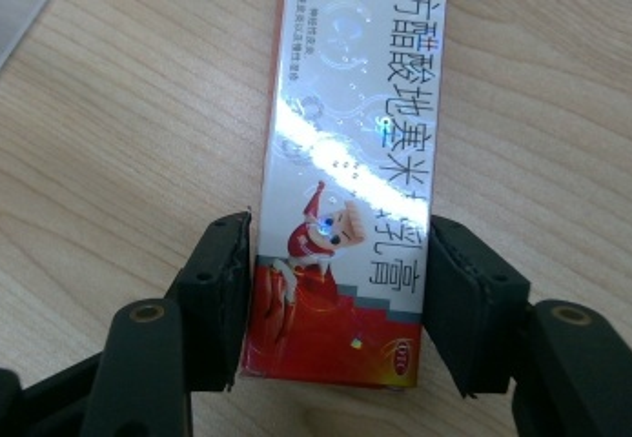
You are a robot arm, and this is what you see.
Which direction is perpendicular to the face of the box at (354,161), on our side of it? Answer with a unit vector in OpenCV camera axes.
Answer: [0.01, -0.01, -1.00]
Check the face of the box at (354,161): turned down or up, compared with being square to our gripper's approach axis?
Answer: up
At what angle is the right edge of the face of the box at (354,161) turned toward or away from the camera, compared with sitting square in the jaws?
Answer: toward the camera by 2°
